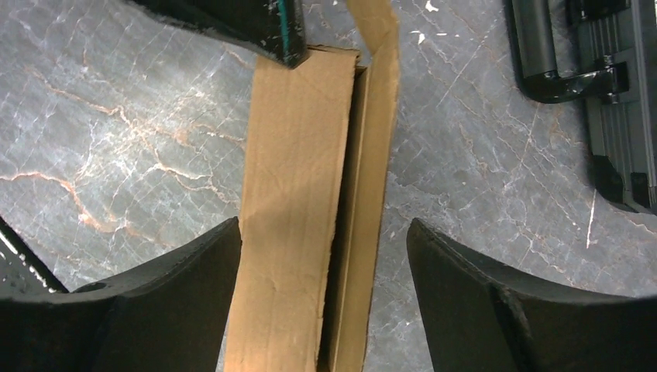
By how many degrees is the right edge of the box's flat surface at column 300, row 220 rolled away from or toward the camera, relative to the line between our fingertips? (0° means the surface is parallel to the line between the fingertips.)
0°

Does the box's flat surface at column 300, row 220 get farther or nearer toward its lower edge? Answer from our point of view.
Farther

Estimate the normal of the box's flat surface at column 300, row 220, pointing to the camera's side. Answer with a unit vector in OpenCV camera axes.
[0.00, 0.07, -1.00]

